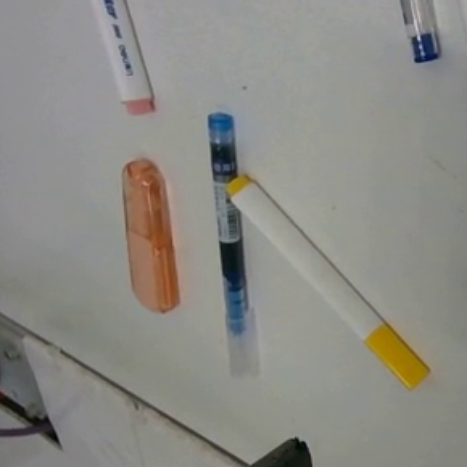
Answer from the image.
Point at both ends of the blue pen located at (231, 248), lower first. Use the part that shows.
(245, 374) and (217, 113)
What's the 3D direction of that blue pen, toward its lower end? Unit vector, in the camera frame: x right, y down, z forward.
(0.06, 0.88, 0.47)
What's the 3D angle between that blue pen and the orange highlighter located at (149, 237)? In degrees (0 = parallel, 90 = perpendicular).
4°
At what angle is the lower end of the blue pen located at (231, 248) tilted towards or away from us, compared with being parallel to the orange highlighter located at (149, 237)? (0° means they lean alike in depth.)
2° away from us
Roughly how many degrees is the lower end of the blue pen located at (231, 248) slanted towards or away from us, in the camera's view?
30° away from us
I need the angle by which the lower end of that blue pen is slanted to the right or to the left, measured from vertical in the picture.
6° to the right
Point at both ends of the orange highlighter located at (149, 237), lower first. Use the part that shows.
(158, 312) and (141, 160)
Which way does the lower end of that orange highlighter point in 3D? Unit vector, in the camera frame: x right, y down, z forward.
(0.00, 0.90, 0.44)
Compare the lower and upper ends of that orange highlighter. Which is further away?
the lower end
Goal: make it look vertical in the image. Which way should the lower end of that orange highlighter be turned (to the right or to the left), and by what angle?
turn it 7° to the left
